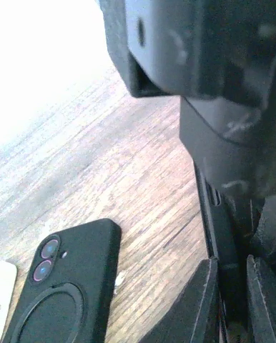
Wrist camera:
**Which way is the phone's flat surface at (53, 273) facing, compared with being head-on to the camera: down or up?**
Up

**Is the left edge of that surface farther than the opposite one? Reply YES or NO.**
YES

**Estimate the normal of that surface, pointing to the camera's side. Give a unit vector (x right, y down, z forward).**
[-0.54, -0.60, -0.59]

